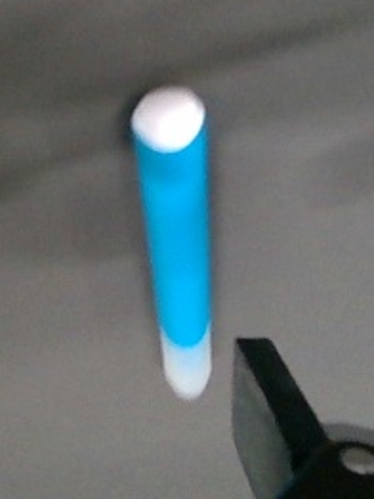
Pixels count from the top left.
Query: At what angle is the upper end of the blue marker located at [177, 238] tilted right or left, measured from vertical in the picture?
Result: Left by 5°
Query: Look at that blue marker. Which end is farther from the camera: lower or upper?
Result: Lower
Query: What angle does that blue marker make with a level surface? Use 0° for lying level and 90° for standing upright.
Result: 0°
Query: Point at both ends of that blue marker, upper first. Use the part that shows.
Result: [165, 88] and [190, 398]
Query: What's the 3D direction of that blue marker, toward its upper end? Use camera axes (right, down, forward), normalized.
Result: (-0.03, -0.55, -0.83)
